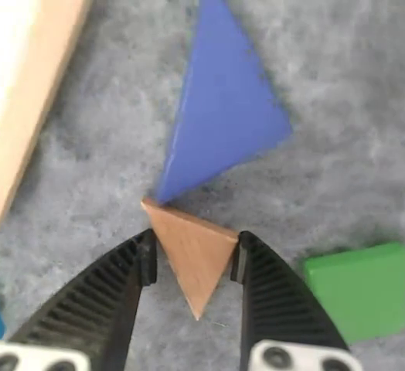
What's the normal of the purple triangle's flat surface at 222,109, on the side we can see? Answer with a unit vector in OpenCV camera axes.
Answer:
[0.10, 0.35, -0.93]
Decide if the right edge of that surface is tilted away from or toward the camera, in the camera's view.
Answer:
Away from the camera.
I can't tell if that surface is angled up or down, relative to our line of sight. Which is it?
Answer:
Down.
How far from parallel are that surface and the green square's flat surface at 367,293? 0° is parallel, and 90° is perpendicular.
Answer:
5 degrees.
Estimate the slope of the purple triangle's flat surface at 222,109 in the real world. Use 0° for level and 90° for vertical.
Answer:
1 degree.
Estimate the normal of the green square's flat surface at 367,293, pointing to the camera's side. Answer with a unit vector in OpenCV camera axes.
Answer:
[0.19, 0.37, -0.91]
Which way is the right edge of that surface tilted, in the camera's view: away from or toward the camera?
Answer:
Away from the camera.
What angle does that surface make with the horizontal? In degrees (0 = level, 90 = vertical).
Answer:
5 degrees.
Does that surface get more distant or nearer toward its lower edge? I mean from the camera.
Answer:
More distant.
